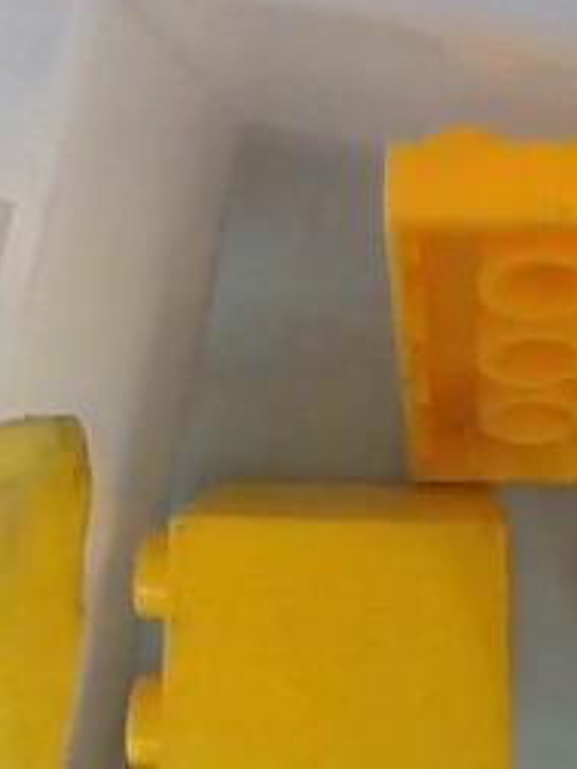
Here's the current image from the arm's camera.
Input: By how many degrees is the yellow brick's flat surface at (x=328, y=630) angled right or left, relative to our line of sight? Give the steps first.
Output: Normal (right, down, forward): x=-0.09, y=0.05, z=-0.99
Result: Left by 3 degrees.
